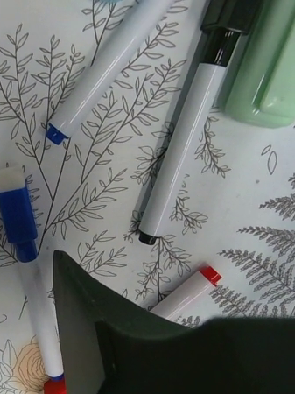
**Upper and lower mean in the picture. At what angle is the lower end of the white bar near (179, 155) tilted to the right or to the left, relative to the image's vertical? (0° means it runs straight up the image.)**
left by 20°

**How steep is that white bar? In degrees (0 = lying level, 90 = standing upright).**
0°

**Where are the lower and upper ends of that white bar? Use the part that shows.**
(149, 235) and (213, 64)

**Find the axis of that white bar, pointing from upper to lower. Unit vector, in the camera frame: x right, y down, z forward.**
[-0.30, 0.93, 0.23]

